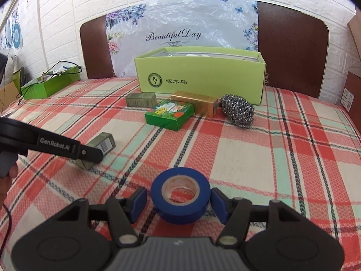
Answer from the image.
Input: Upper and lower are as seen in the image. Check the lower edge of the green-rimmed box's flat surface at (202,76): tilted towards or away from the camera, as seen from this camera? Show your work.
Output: Normal (right, down, forward): x=-0.35, y=0.60, z=-0.72
Result: Away from the camera.
